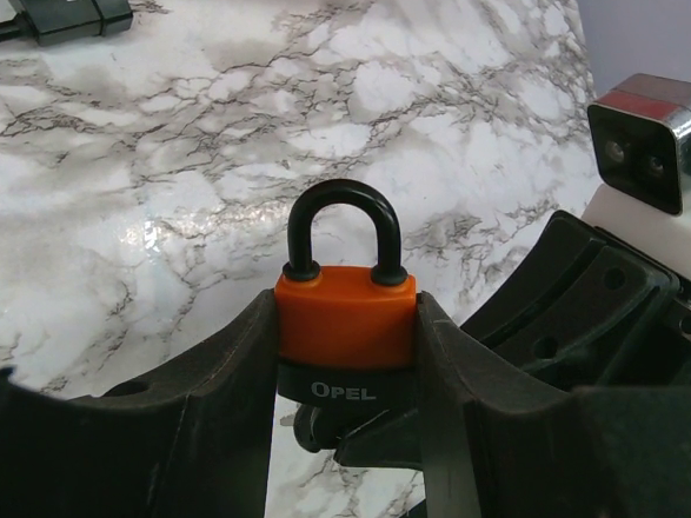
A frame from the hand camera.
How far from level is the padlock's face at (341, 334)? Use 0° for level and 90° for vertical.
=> 44 deg
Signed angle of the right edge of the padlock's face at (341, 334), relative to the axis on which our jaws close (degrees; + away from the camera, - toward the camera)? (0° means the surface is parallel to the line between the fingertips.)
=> -3
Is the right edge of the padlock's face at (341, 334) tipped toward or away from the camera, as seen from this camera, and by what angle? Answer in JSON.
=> {"direction": "toward", "degrees": 7}
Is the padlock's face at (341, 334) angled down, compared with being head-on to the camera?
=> yes
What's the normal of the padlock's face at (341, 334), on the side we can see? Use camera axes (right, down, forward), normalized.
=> [-0.11, 0.19, -0.97]
